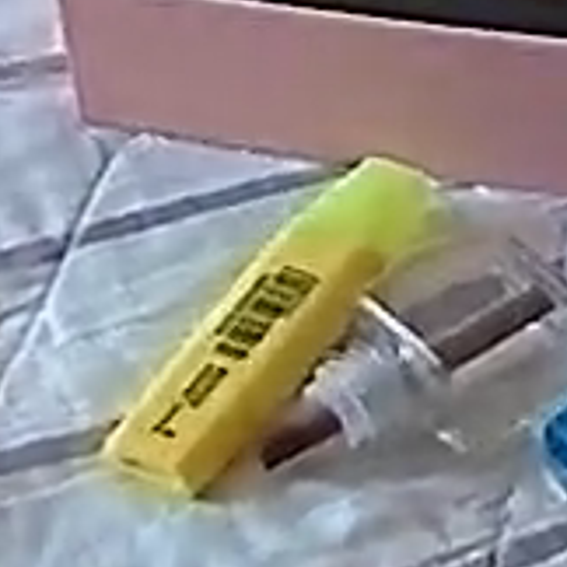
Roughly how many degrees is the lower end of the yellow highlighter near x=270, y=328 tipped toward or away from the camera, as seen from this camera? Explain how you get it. Ends: lower x=129, y=485; upper x=410, y=167
Axis, upper to lower (right, down, forward): [-0.54, 0.64, -0.55]
Result: toward by 32°
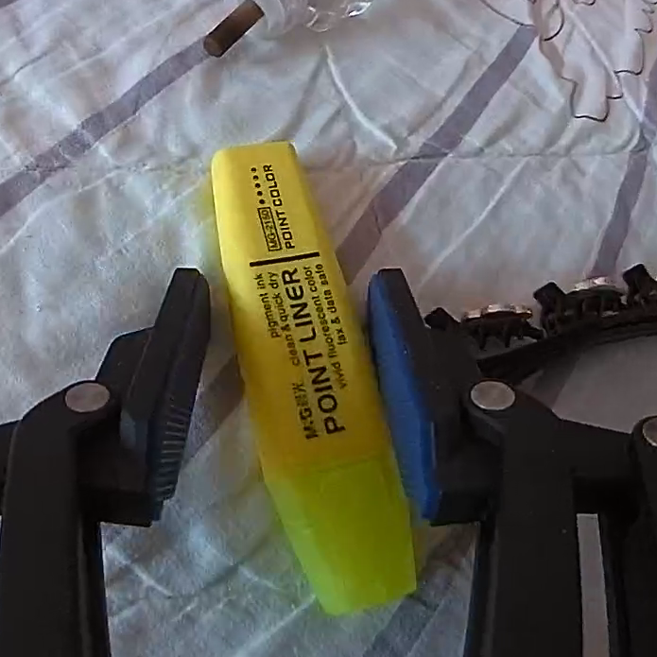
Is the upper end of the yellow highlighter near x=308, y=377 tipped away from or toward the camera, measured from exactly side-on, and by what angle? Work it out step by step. Ends: upper x=249, y=143; lower x=371, y=606
Axis, lower to upper (right, down, forward): [-0.26, -0.91, 0.31]
Result: away by 17°
